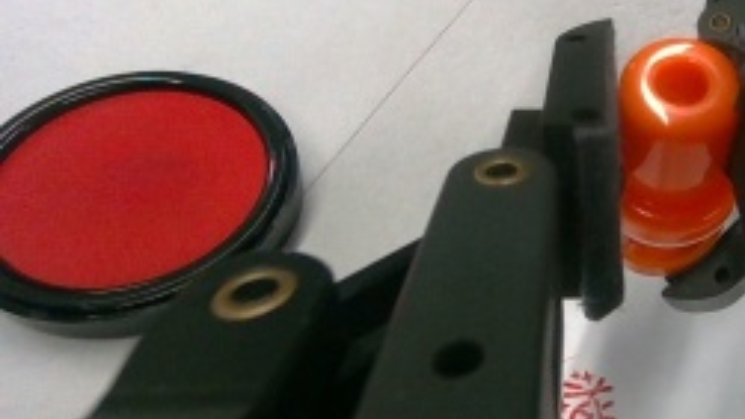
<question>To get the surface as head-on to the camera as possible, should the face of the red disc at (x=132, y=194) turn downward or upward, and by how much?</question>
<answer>turn it down by 33 degrees</answer>
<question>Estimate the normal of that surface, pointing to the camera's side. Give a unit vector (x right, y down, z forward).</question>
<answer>(-0.07, -0.49, -0.87)</answer>
